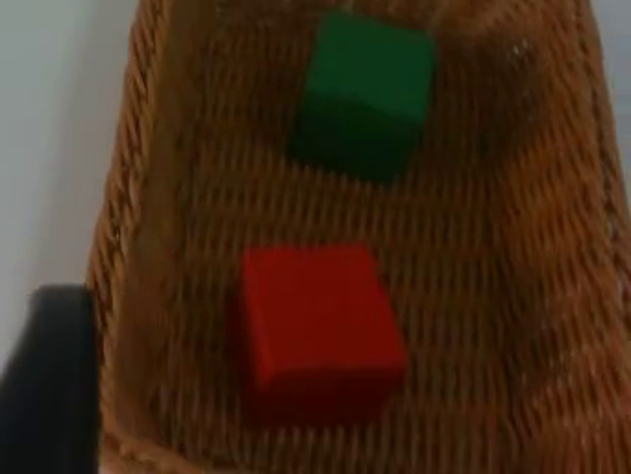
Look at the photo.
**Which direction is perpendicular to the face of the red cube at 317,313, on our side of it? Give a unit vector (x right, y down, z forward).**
[0.20, -0.53, -0.82]

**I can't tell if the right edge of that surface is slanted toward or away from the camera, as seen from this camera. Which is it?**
Away

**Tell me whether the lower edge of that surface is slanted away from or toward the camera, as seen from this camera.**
Toward

